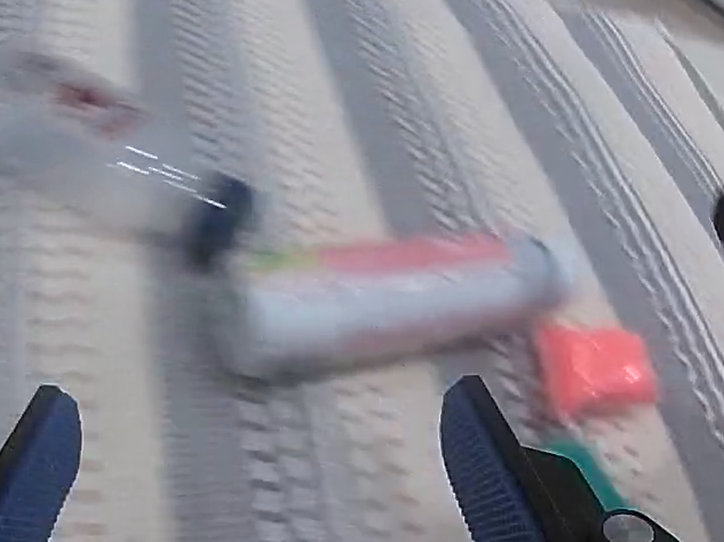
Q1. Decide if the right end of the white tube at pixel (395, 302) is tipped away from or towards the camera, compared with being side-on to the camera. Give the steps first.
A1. Ends: right (576, 271); left (213, 329)
Axis, left to right (right, down, forward): [0.87, -0.11, 0.49]
Result: away from the camera

